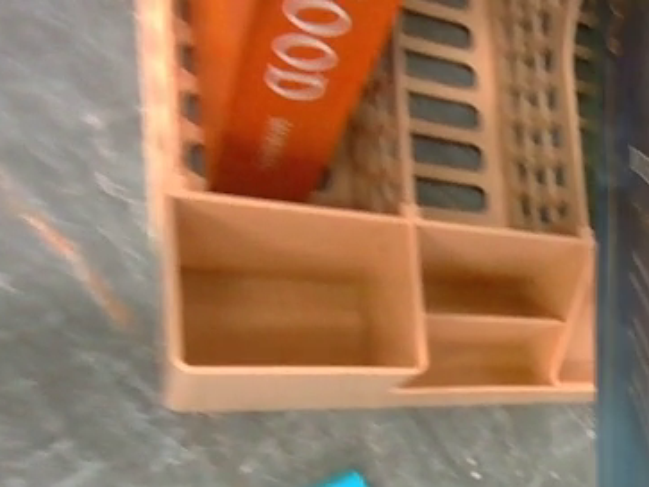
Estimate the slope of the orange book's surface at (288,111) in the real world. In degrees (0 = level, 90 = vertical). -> 89 deg
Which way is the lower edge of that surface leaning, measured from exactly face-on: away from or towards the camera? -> away from the camera
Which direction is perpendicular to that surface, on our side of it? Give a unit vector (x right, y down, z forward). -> (0.02, 0.94, -0.35)
